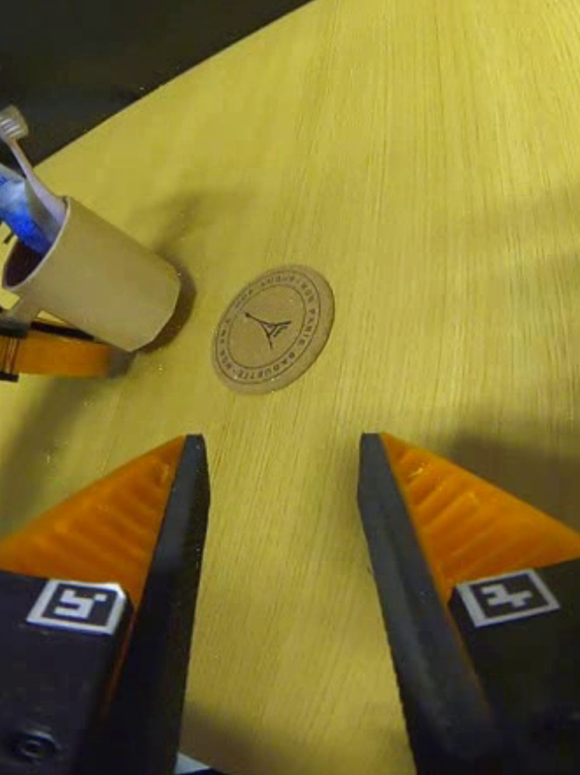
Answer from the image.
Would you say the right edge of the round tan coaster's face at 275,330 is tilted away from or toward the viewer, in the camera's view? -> toward
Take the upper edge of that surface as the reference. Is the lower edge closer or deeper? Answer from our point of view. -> closer
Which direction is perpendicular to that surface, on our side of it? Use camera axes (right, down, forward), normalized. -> (-0.62, -0.32, -0.72)
